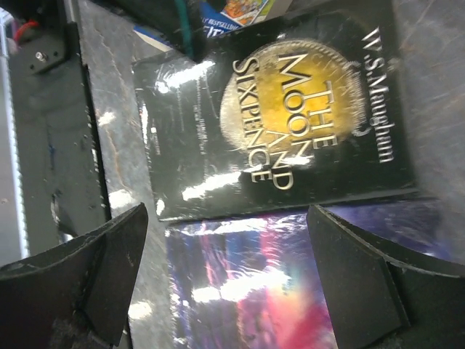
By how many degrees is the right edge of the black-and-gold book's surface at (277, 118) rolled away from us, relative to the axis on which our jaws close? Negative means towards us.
-17
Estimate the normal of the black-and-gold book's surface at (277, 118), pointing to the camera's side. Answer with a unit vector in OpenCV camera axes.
x=-0.28, y=0.07, z=-0.96
